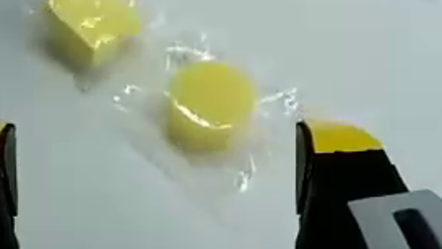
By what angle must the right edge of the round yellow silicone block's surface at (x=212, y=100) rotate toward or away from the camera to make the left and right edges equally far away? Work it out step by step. Normal (right, down, forward): (0.03, -0.44, -0.90)
Result: 0°
